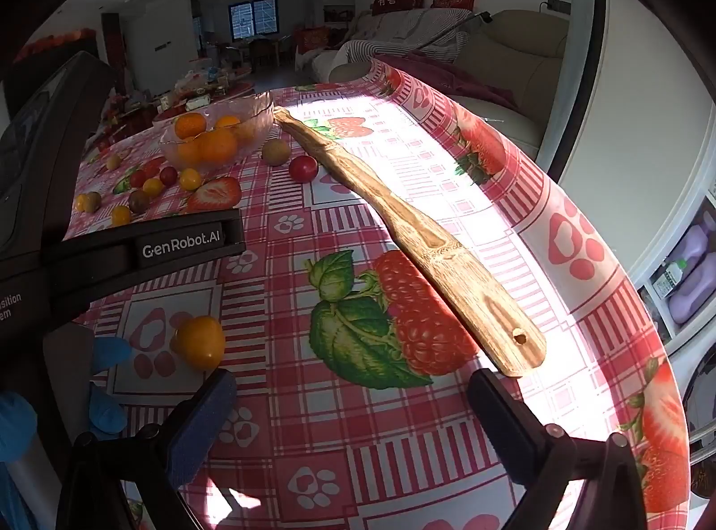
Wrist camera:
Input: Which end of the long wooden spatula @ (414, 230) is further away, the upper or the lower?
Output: Upper
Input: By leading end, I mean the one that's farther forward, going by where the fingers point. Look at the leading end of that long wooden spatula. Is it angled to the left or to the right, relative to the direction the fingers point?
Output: Left
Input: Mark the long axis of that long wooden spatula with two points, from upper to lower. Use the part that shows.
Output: (274, 110) and (533, 370)
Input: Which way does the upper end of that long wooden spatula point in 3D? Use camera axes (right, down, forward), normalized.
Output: (-0.48, -0.66, 0.57)
